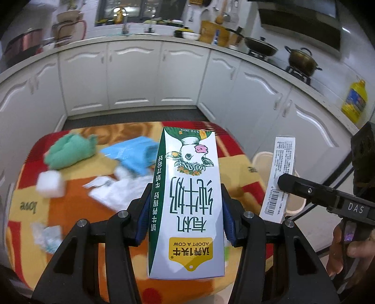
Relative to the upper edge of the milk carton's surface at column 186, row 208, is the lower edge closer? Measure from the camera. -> Yes
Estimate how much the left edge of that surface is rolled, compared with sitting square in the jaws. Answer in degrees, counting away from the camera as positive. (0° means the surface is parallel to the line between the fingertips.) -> -10
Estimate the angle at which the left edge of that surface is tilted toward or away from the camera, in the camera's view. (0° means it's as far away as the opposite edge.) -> 11 degrees toward
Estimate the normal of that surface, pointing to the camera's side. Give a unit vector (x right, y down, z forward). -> x=0.20, y=-0.53, z=-0.82
